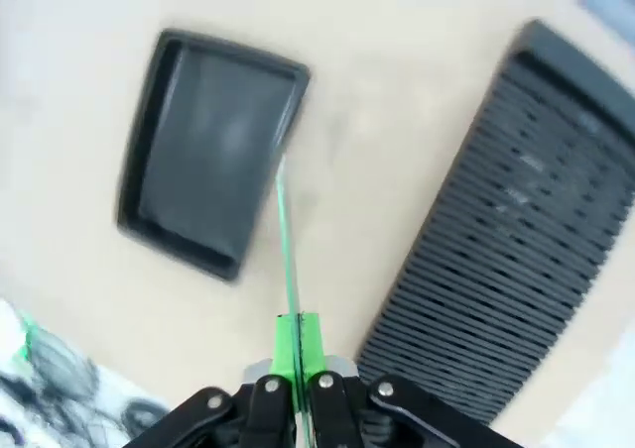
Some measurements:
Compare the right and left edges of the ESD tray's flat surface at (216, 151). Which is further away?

The left edge.

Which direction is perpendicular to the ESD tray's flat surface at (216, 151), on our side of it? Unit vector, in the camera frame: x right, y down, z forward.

[-0.15, 0.26, -0.95]

